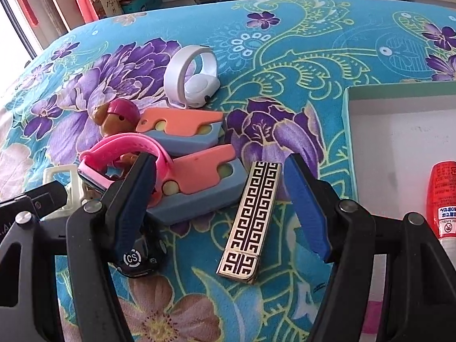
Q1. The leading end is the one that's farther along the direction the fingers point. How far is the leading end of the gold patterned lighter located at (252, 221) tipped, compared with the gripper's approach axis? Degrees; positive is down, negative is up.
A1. -28

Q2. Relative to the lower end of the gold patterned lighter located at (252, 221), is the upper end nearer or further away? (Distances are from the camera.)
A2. further away

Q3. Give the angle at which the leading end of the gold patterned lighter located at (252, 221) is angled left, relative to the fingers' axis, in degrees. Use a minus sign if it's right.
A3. -21

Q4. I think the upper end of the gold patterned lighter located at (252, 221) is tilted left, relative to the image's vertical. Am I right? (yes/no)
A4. no

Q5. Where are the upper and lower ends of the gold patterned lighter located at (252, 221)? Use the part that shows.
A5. (268, 160) and (233, 279)

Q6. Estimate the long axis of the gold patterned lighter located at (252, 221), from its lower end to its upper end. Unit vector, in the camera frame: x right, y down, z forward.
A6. x=0.29, y=-0.83, z=0.48

